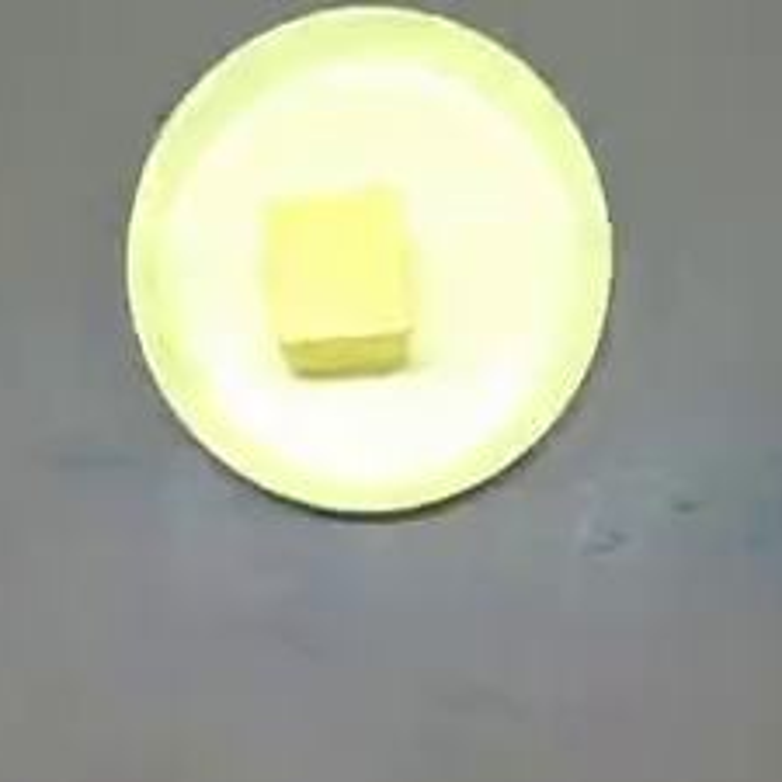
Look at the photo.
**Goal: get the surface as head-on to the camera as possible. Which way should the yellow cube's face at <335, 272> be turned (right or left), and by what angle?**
Turn it 3 deg right.

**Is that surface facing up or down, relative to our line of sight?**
Up.

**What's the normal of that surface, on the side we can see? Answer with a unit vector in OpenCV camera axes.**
(-0.01, -0.17, -0.99)

